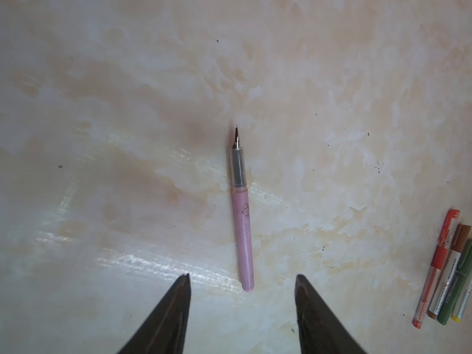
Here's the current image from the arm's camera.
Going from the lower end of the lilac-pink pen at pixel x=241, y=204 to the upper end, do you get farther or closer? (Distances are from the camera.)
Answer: Closer
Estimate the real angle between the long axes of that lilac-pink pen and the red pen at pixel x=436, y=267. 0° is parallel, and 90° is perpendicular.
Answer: 24°
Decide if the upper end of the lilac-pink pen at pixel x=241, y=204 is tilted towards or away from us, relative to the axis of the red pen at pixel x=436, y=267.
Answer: Towards us
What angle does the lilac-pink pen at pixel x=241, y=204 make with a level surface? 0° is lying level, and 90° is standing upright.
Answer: 1°
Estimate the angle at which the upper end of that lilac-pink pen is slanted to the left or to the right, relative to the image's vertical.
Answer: 5° to the left
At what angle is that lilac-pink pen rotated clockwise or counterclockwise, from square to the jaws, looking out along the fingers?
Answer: 5° counterclockwise
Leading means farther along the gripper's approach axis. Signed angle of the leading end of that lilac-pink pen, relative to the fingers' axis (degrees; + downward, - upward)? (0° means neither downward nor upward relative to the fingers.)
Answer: -75
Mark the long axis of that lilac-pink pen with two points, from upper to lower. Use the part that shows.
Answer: x=234, y=127 and x=248, y=292
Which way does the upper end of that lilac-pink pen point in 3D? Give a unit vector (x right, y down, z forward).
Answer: (-0.09, -0.97, -0.23)
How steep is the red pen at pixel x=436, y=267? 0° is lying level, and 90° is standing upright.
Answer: 1°
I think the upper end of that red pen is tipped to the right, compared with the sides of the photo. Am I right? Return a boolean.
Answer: True
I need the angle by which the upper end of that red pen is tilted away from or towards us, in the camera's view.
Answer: 8° towards us
